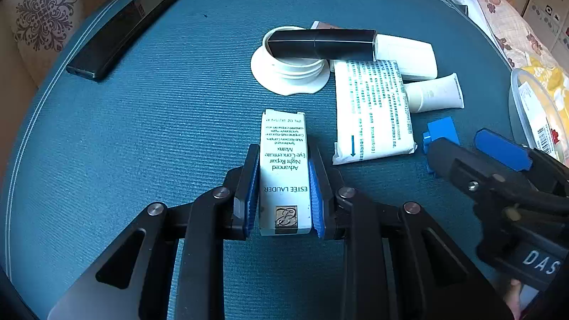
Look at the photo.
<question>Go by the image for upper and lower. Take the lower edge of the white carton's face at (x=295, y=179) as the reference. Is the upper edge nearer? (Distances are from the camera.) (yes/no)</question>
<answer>no</answer>
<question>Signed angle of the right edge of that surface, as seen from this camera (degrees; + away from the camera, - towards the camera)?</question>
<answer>9</answer>
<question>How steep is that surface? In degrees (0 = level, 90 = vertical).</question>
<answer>2°</answer>
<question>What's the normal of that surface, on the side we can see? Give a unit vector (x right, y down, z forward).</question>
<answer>[0.11, -0.36, -0.93]</answer>
